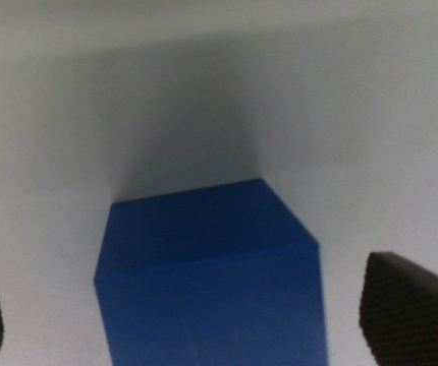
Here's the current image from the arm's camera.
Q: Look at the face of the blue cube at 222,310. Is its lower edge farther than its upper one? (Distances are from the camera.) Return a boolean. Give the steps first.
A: Normal (right, down, forward): [0.14, 0.25, -0.96]
Result: True
